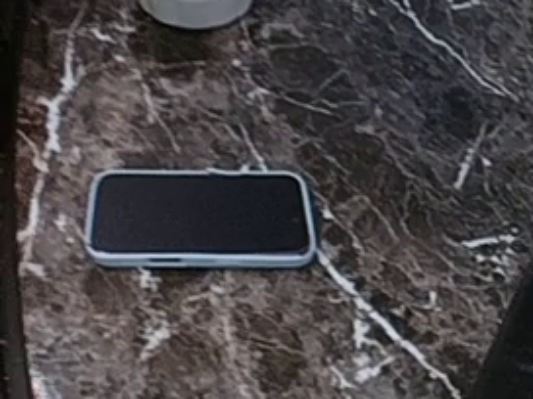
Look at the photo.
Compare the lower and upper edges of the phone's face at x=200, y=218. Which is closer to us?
the lower edge
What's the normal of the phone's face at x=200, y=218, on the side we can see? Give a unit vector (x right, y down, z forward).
[-0.02, -0.64, -0.77]
